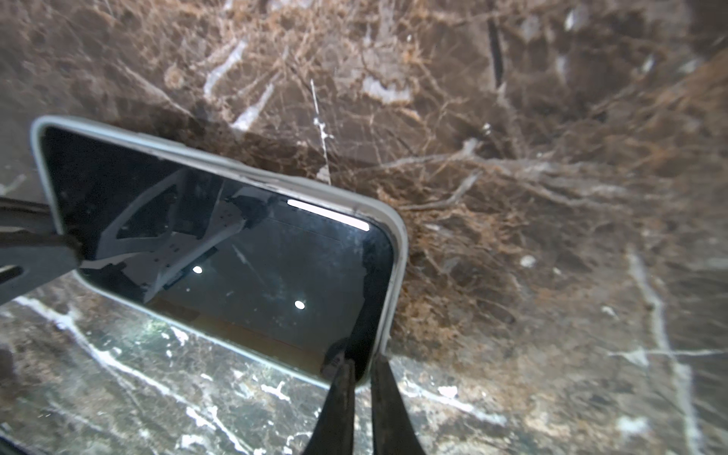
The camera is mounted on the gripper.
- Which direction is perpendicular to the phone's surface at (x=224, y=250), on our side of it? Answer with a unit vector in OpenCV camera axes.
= (-0.20, 0.29, -0.93)
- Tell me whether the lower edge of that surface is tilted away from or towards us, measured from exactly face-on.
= Away from us.
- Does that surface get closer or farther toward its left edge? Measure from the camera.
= Farther.
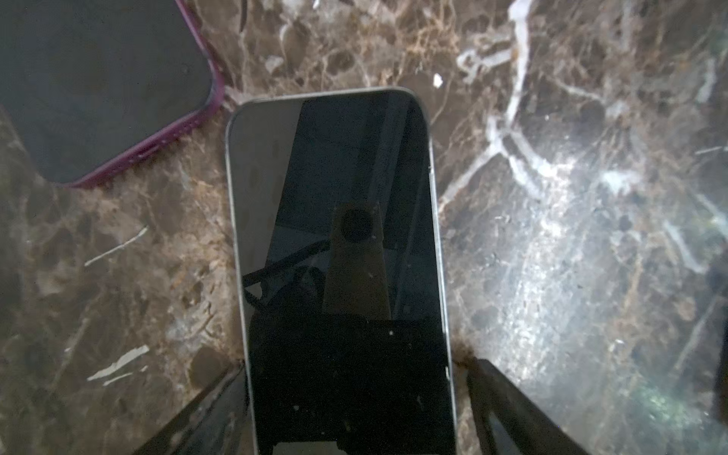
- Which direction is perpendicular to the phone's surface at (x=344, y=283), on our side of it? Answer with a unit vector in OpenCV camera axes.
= (0.02, 0.02, -1.00)
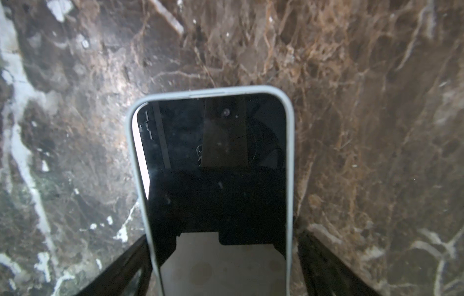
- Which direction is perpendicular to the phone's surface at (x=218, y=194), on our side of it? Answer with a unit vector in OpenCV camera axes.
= (0.05, 0.21, -0.98)
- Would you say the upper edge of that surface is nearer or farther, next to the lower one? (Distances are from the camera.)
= Nearer.
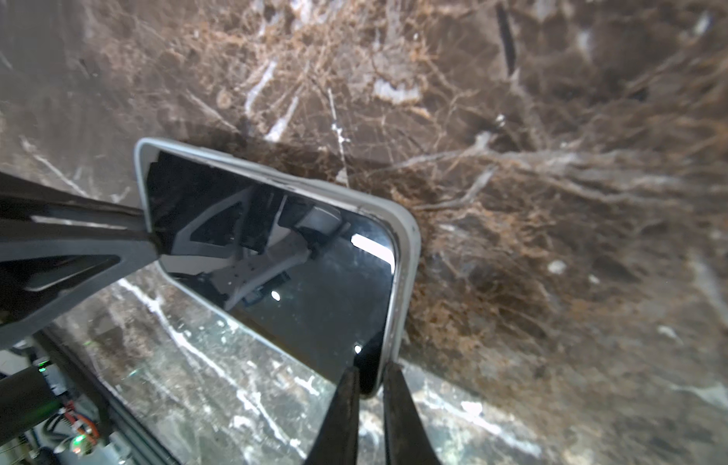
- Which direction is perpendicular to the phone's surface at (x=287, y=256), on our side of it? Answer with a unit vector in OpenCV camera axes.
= (-0.46, 0.25, -0.85)
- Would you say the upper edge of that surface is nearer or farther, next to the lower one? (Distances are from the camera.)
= Nearer.
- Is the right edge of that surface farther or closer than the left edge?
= Closer.
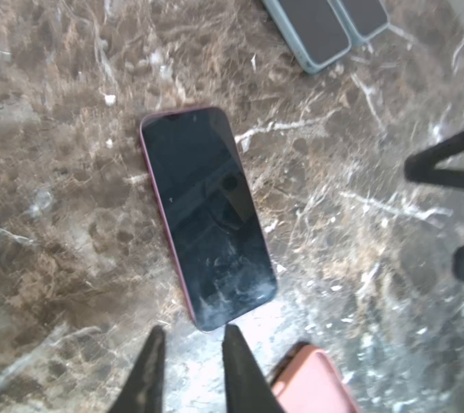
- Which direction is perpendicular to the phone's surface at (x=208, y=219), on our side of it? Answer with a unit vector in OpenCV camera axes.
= (0.45, -0.15, -0.88)
